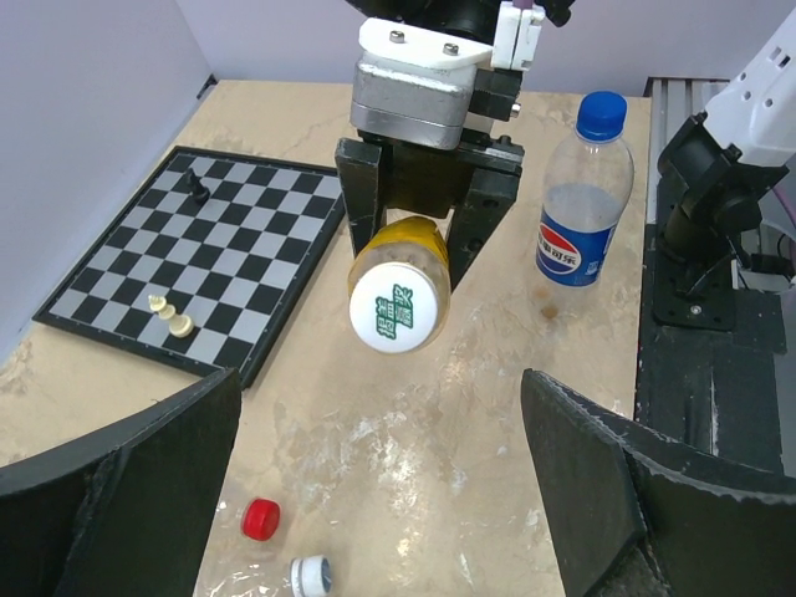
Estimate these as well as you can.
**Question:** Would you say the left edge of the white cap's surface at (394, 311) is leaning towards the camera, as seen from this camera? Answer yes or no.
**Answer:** no

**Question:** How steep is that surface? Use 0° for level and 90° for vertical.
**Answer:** 36 degrees

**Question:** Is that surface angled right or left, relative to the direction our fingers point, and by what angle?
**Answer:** 11 degrees left

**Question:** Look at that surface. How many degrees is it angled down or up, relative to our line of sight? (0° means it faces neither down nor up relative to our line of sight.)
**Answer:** 5 degrees down

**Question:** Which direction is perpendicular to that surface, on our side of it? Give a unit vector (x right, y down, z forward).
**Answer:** [-0.14, 0.06, -0.99]

